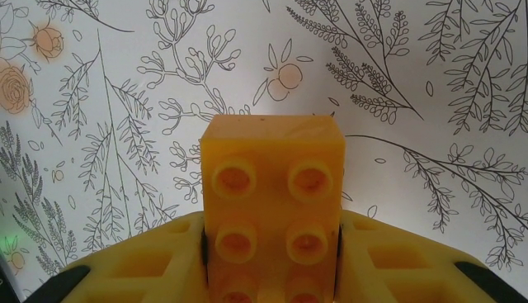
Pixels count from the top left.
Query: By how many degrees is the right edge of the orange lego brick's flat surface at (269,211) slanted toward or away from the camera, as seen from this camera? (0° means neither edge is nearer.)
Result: Toward the camera by 1°
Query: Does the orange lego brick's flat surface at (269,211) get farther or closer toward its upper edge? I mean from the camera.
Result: Closer
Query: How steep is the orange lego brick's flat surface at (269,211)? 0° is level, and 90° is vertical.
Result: 17°
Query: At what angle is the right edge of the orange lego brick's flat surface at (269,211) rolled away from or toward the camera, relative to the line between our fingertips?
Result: Toward the camera by 1°
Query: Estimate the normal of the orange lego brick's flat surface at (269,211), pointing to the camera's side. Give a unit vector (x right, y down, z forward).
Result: x=-0.03, y=0.36, z=-0.93
